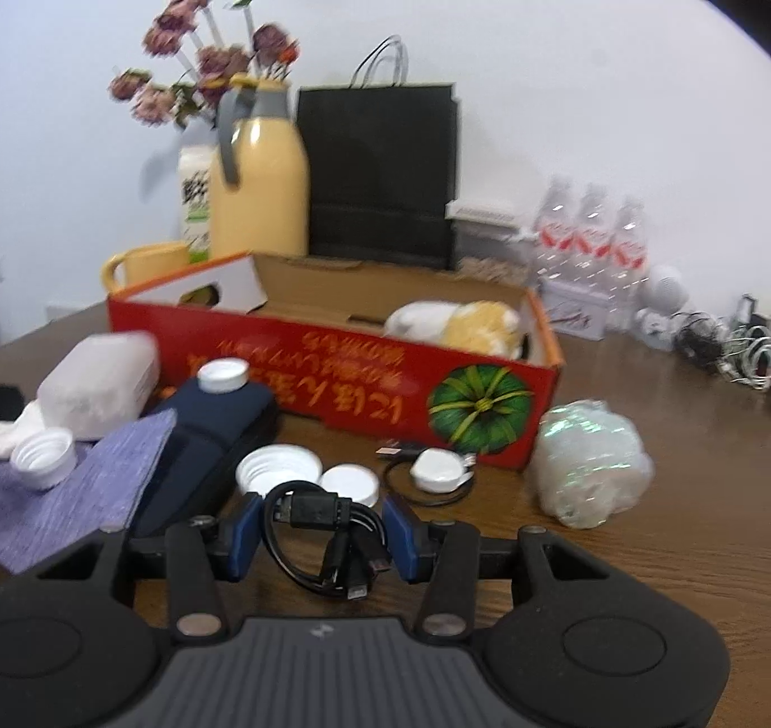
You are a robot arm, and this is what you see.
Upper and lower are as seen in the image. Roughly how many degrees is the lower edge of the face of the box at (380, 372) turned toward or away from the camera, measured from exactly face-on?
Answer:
26 degrees away from the camera.
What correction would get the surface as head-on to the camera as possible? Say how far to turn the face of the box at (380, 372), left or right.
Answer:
Turn it 17 degrees right.
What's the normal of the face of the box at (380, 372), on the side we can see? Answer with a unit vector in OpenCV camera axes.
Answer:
[-0.25, 0.40, -0.88]
